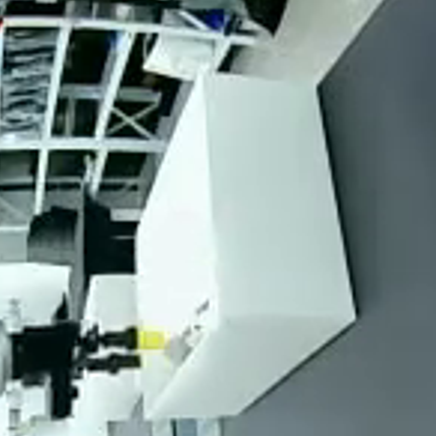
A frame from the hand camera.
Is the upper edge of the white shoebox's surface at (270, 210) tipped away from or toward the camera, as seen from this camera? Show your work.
Normal (right, down, forward): [0.33, -0.51, -0.80]
Result: Away from the camera.
